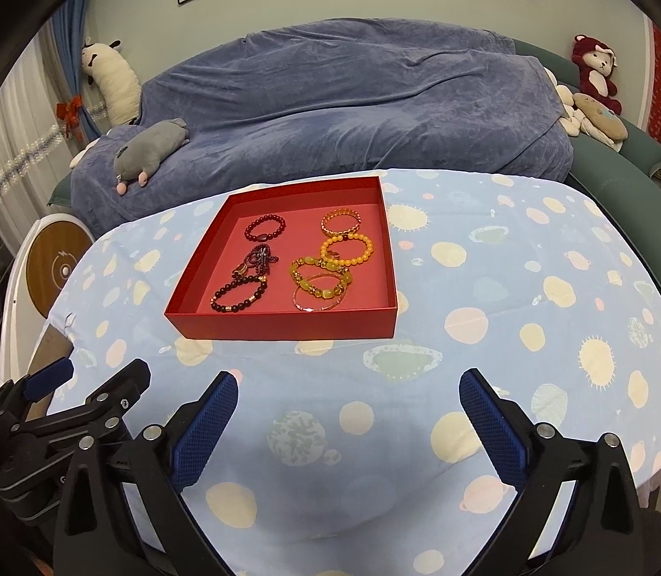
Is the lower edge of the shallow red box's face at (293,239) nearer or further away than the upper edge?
nearer
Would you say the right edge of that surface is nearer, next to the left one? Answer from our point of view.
yes
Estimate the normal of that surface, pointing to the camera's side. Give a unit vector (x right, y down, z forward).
[-0.15, -0.63, -0.76]
